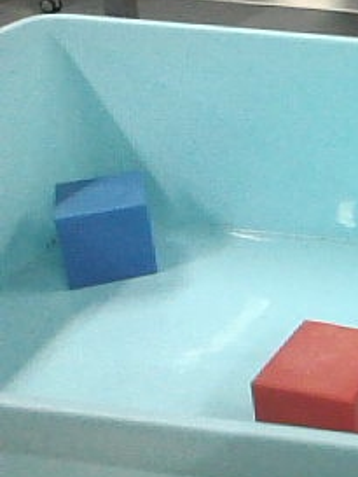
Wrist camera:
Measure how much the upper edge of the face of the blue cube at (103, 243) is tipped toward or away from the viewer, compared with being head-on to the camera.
toward the viewer by 35 degrees
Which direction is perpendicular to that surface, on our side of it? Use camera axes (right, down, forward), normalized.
x=0.13, y=0.56, z=-0.82
